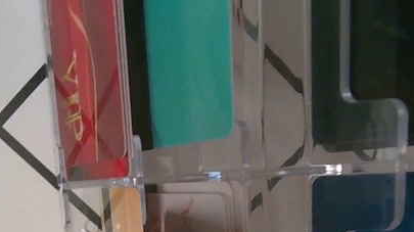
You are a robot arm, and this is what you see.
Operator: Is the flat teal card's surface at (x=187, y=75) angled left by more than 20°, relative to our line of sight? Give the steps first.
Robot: Normal (right, down, forward): (-0.60, -0.06, -0.80)
Result: yes
